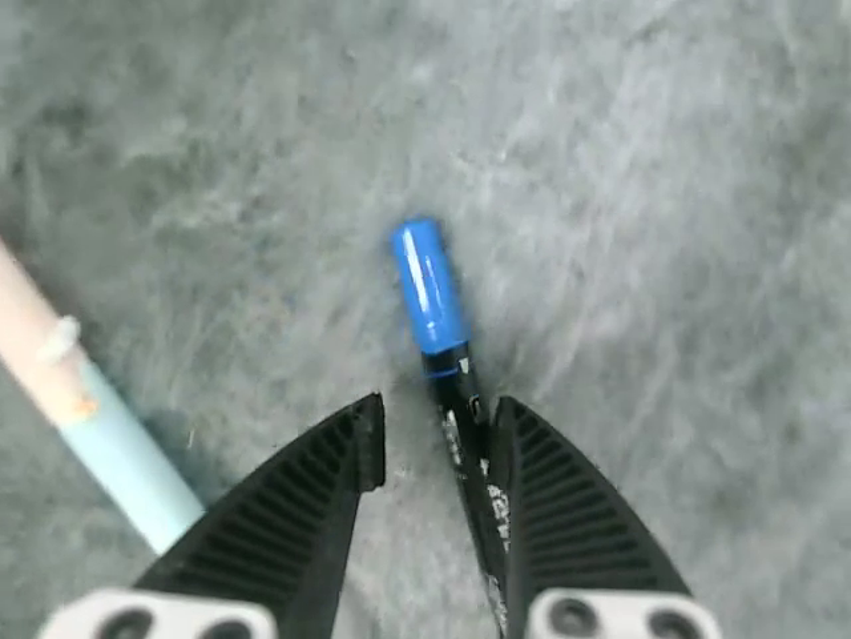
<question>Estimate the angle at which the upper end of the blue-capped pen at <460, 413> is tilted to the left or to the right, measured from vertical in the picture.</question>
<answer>13° left</answer>
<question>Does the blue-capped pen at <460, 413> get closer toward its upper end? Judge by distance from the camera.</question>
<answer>yes</answer>
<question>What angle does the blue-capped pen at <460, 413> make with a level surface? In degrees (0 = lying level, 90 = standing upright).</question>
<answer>3°</answer>
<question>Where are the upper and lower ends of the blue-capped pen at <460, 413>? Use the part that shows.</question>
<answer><415, 219> and <511, 632></answer>
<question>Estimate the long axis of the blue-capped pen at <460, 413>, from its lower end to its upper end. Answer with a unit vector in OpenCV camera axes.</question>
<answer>[-0.23, -0.96, -0.14]</answer>
